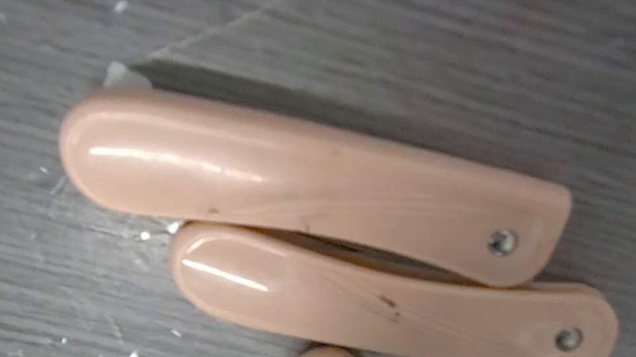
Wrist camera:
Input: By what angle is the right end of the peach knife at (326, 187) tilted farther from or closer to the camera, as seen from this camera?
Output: 3° closer
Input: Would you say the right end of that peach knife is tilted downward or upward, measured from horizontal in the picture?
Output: Down
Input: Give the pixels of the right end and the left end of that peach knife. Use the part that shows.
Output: (561, 240) and (60, 129)
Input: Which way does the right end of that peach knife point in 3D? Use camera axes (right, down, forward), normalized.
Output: x=0.98, y=0.19, z=-0.06
